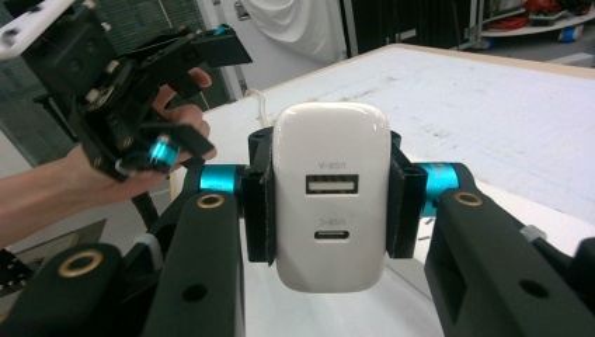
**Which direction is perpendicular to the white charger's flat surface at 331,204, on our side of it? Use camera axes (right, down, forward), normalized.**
(-0.05, 0.14, -0.99)

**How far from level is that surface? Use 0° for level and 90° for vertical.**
66°

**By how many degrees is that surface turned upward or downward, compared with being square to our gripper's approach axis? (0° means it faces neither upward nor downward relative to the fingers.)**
10° up

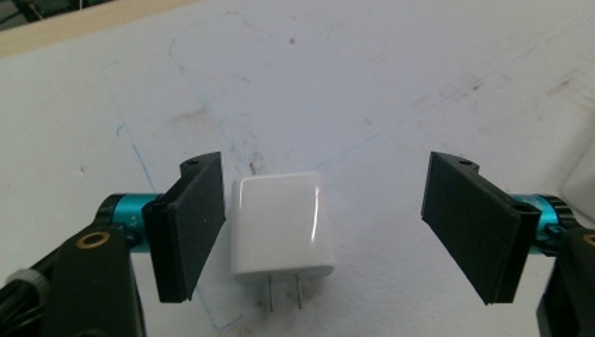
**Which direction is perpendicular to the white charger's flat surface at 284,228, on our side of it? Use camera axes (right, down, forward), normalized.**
(0.03, -0.53, -0.85)

